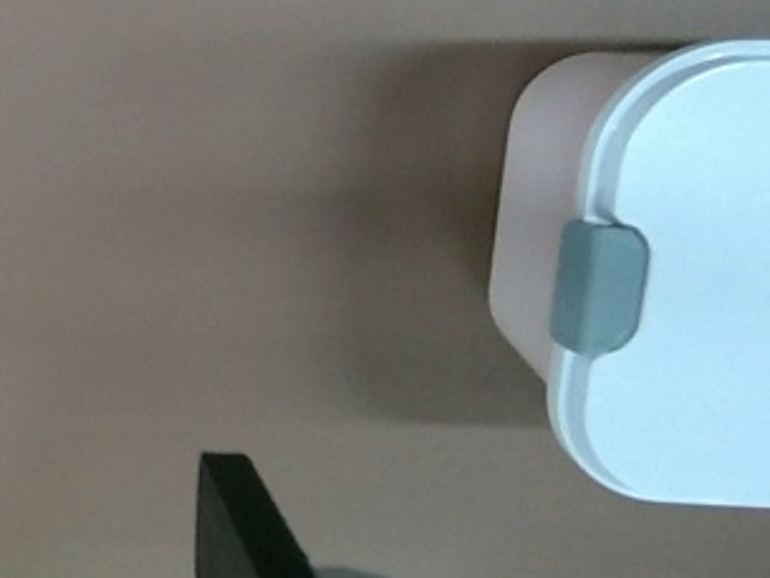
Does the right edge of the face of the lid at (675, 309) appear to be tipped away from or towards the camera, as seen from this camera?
Away.
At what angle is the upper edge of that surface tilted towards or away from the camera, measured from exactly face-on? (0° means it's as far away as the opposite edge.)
Towards by 24°.
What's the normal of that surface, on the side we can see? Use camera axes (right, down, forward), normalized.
(0.33, 0.34, -0.88)
